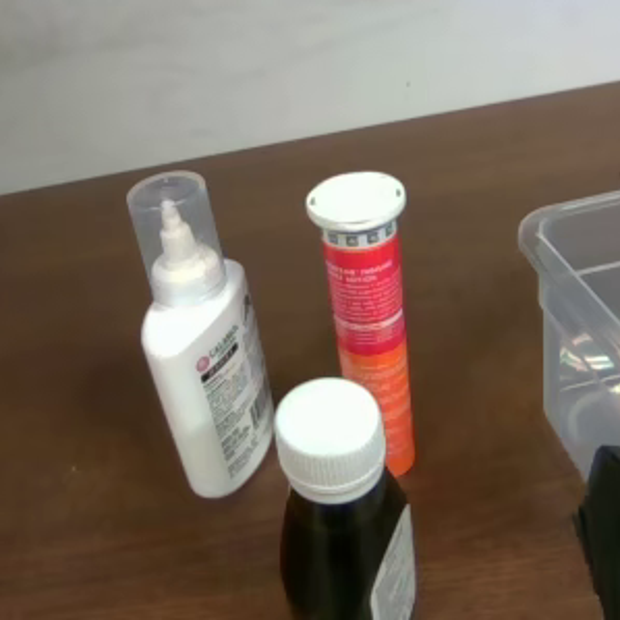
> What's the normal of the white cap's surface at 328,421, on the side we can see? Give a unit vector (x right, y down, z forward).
x=-0.14, y=-0.75, z=-0.64
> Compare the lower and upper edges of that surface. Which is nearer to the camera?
the lower edge
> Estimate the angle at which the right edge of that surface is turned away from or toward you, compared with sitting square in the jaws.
toward me by 11 degrees
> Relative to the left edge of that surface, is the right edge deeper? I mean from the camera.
no
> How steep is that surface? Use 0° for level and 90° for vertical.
3 degrees
